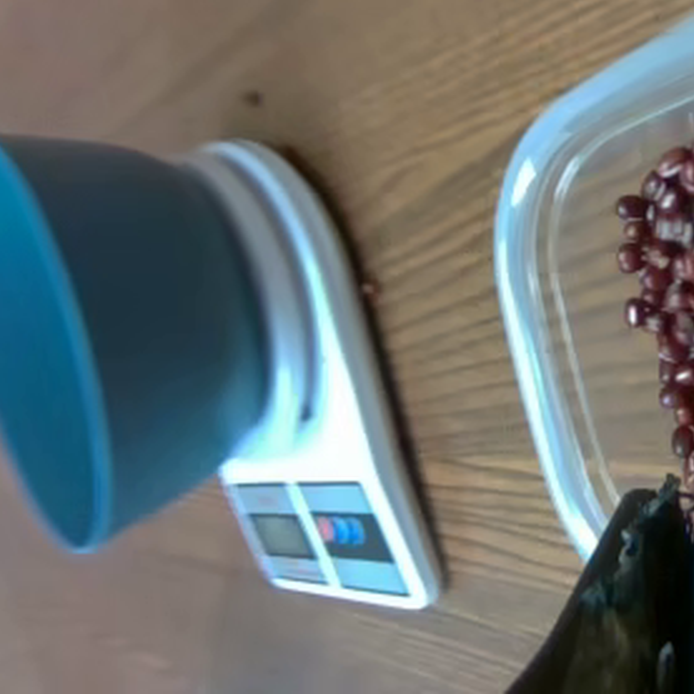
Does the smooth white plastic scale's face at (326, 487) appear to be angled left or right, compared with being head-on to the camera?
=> left
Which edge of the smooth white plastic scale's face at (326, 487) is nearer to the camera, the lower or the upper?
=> upper
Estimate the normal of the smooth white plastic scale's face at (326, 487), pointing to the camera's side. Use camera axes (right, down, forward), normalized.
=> (-0.83, 0.33, -0.45)
